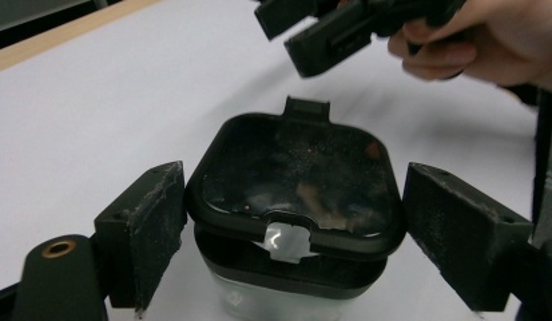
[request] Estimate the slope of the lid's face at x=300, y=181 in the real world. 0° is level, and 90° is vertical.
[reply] 2°
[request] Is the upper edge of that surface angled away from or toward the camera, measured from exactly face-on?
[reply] Away
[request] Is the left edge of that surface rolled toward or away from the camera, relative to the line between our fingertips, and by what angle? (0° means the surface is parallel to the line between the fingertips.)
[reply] Toward by 1°
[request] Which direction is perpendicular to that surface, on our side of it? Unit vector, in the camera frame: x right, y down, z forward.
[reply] [0.04, -0.67, -0.74]
